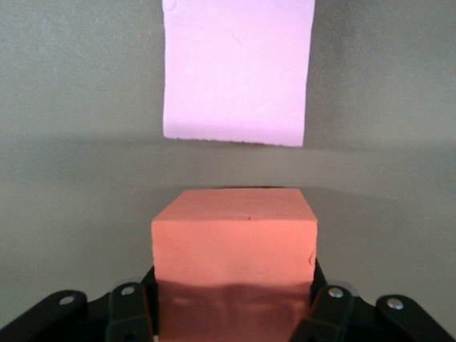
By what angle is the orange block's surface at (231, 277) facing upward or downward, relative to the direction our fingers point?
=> 3° down
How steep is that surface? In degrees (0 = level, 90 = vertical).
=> 2°
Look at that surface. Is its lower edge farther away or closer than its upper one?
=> Farther away
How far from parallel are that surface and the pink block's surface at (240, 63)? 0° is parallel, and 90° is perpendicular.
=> 3°
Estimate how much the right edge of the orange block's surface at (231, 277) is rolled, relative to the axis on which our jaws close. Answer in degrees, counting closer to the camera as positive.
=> 0
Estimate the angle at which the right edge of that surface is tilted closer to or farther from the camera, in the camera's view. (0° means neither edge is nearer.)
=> 6° closer
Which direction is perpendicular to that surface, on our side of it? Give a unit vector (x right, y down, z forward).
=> (-0.10, 0.20, -0.97)
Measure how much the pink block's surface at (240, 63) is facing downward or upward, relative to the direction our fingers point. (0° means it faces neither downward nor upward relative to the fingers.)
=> 4° down
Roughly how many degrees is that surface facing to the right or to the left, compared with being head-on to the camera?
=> 7° left
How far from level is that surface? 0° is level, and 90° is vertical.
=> 2°
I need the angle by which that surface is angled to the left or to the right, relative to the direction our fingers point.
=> 3° left
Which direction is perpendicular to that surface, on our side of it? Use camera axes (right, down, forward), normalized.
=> (-0.15, 0.21, -0.96)
